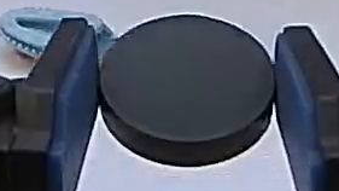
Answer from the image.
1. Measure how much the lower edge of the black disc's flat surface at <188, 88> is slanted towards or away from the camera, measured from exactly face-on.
towards by 38°
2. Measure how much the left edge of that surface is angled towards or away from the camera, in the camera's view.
away by 2°
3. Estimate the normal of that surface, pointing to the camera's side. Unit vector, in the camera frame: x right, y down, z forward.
(-0.04, -0.61, -0.79)
